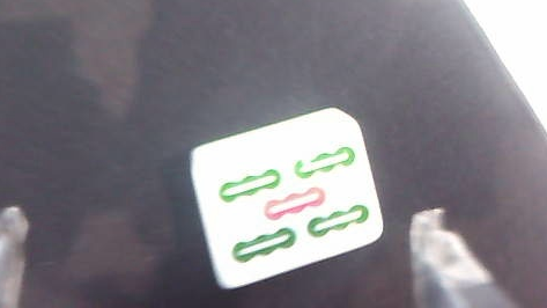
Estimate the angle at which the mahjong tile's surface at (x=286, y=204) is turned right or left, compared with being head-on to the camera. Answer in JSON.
{"direction": "right", "degrees": 12}
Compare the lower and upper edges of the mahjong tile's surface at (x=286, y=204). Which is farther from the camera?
lower
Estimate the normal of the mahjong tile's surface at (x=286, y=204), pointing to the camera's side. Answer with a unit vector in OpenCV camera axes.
[0.17, 0.24, -0.96]
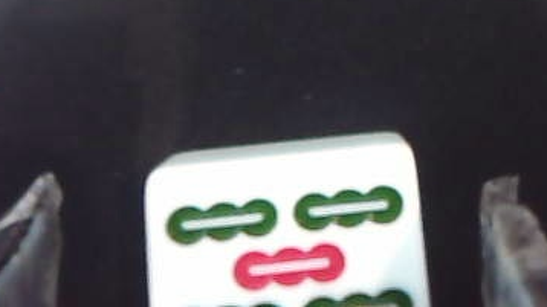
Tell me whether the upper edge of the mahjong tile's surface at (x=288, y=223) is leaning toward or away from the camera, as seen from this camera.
toward
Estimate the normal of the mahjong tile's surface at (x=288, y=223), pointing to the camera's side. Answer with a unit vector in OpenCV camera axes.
[-0.06, 0.16, -0.98]
